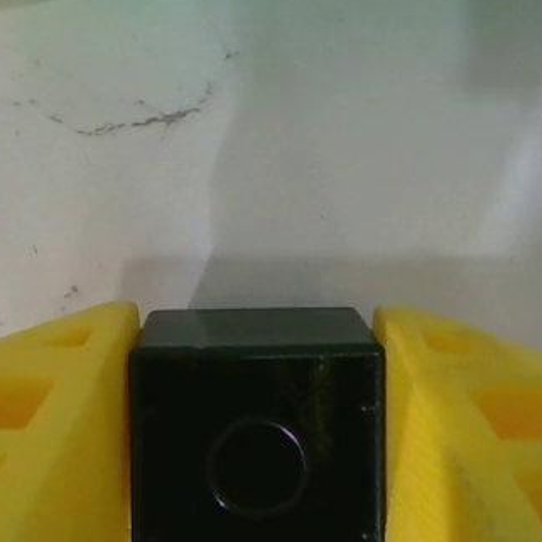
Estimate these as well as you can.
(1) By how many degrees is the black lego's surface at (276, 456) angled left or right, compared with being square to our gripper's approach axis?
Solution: 3° right
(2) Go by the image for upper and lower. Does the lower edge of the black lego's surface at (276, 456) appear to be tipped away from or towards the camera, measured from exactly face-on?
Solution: away
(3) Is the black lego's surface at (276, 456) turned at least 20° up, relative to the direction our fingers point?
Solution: yep
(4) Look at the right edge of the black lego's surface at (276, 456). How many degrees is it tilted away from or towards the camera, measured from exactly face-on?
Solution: 4° away
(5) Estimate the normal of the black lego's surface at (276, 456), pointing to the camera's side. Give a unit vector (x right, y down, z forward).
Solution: [0.06, 0.22, -0.97]
